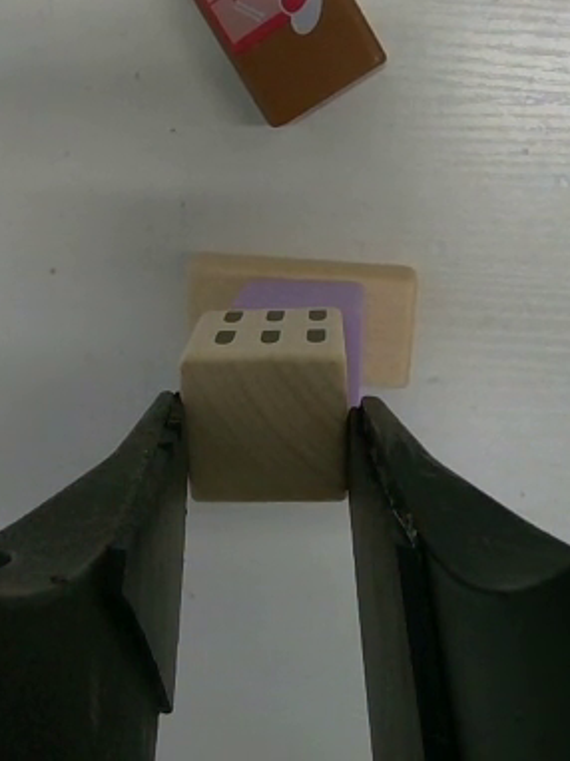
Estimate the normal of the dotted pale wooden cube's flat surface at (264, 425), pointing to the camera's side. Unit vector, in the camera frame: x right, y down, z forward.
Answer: (-0.05, 0.40, -0.91)
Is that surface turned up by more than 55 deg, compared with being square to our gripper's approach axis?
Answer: no
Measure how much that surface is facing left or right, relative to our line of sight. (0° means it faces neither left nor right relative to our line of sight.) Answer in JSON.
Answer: {"direction": "left", "degrees": 5}
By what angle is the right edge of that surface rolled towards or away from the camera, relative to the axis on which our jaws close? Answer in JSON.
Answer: {"direction": "towards", "degrees": 4}
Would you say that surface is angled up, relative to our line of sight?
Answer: no
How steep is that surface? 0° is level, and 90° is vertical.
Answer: 5 deg
